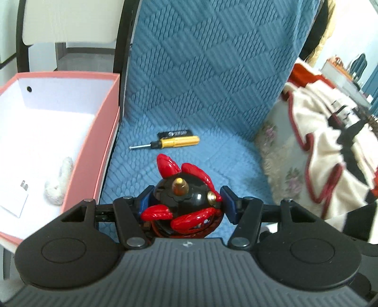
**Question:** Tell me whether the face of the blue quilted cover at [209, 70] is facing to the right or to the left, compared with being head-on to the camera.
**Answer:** Right

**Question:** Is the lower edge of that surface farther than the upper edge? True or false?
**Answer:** True

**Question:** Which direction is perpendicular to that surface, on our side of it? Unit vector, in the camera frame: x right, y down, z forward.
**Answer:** [0.10, 0.70, -0.70]

